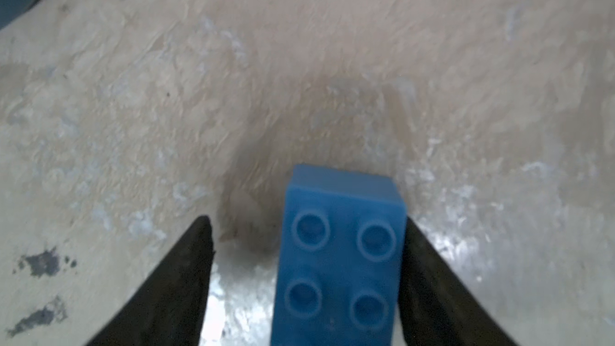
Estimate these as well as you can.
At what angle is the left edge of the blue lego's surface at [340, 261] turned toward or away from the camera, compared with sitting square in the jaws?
away from the camera by 5°
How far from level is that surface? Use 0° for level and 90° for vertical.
1°
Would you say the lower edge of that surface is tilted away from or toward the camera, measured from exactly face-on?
away from the camera
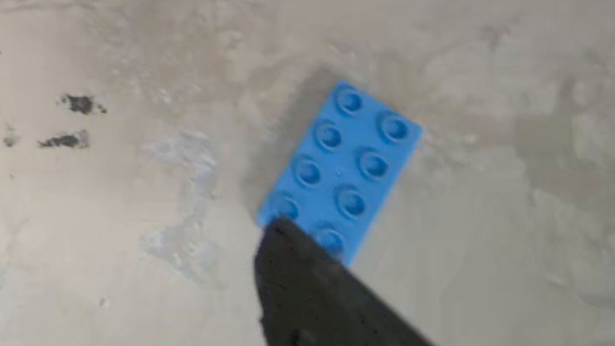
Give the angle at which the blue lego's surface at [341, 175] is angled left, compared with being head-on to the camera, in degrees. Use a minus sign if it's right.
-11
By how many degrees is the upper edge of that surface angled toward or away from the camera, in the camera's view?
away from the camera by 11°
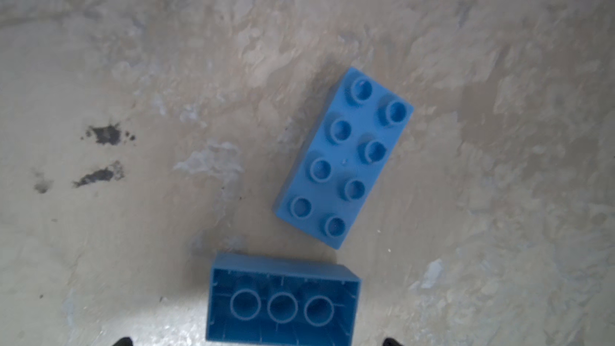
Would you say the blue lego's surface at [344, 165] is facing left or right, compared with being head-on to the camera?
right
